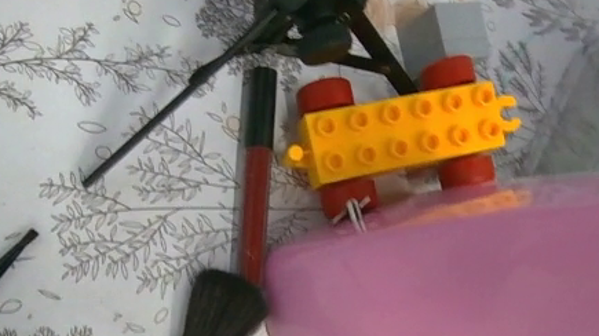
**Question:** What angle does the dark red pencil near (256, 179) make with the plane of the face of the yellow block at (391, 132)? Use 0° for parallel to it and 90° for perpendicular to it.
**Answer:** 6°

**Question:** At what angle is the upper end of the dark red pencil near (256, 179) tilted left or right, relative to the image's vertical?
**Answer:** right by 3°

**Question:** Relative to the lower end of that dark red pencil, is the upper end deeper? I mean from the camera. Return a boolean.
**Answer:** true

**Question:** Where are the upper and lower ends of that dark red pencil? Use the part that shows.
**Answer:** (262, 67) and (251, 284)

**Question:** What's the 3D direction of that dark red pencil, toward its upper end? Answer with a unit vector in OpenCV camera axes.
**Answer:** (0.04, -0.95, 0.30)

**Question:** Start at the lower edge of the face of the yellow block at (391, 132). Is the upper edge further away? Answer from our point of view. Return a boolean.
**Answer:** true

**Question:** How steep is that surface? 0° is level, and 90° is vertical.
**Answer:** 16°

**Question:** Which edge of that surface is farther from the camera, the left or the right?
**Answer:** right

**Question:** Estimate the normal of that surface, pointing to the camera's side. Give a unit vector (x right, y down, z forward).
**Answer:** (0.18, -0.19, -0.96)

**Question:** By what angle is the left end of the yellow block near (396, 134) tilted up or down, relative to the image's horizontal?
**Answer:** down by 12°

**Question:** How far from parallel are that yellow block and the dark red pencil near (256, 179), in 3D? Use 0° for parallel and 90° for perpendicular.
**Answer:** 72°

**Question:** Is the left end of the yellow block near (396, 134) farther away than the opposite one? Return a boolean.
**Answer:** false

